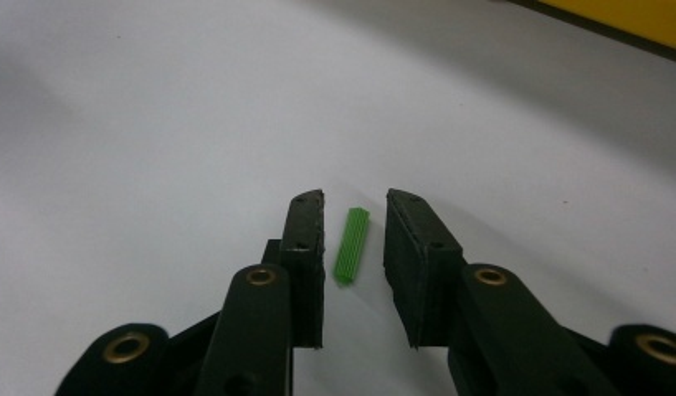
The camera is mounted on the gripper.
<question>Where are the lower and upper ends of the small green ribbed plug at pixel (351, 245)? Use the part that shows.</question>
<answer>(342, 284) and (361, 207)</answer>
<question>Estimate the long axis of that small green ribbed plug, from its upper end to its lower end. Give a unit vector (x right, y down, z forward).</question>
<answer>(-0.24, 0.87, -0.42)</answer>
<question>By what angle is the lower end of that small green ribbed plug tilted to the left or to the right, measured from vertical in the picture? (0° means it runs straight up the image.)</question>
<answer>to the left by 14 degrees</answer>
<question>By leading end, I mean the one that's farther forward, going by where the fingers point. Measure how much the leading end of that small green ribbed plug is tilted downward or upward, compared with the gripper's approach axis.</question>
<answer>upward by 47 degrees</answer>
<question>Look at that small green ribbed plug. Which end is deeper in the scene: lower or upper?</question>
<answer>the upper end</answer>
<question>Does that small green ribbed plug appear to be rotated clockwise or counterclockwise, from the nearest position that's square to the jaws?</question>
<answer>clockwise</answer>
